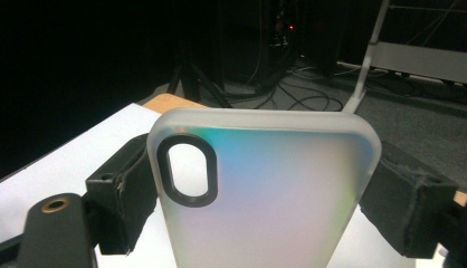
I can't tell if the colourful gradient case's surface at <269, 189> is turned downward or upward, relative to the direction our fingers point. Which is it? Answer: downward
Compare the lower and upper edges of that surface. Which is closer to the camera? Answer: the upper edge
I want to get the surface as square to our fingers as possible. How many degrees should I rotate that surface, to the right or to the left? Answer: turn it to the right by 2°
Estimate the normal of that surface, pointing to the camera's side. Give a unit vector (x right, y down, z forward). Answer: (-0.02, 0.50, -0.86)
